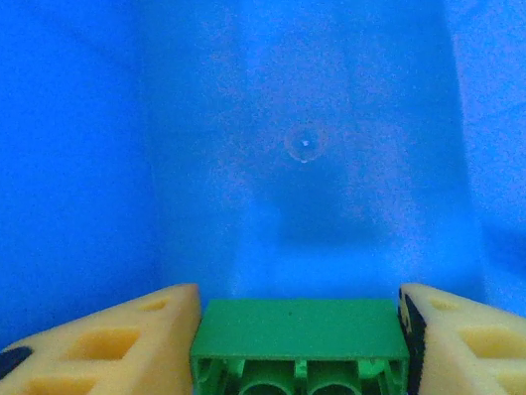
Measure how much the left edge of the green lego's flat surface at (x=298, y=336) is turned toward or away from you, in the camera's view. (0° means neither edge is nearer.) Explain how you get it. Normal (right, down, forward): [-0.05, -0.89, -0.46]
Result: Away by 1 degree.
